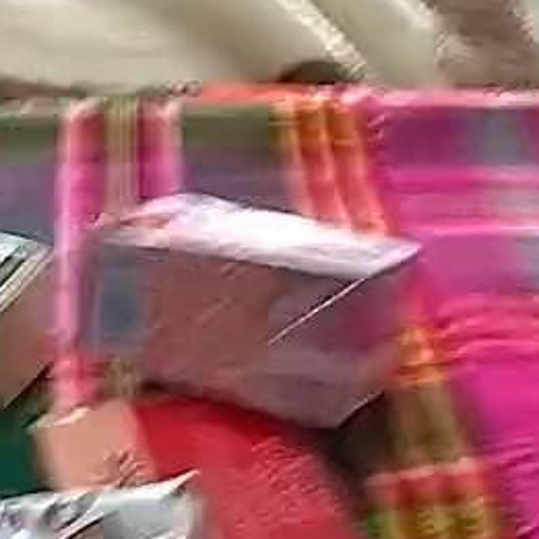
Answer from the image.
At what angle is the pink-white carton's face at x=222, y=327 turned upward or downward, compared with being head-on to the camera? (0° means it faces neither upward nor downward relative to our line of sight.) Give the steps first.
Normal (right, down, forward): x=-0.32, y=0.11, z=-0.94
Result: down by 9°
